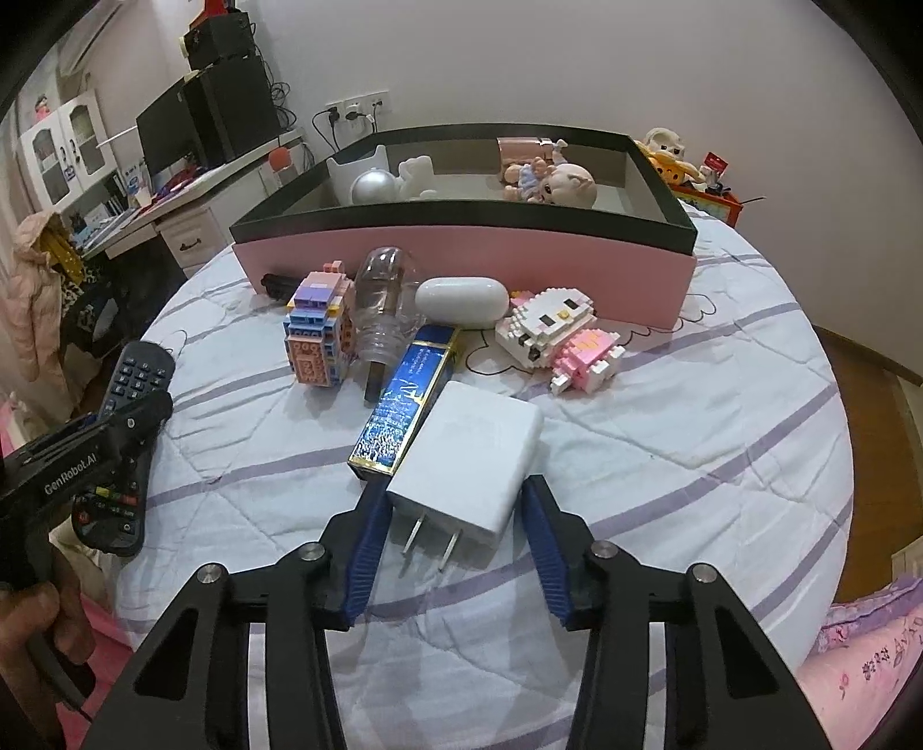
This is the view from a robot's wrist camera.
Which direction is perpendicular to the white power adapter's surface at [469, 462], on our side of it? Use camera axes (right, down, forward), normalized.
x=-0.08, y=-0.64, z=-0.77

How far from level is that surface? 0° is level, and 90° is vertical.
2°

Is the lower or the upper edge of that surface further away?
upper

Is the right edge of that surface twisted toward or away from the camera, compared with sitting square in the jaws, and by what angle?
6° toward

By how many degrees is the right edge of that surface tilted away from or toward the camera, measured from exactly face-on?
4° toward

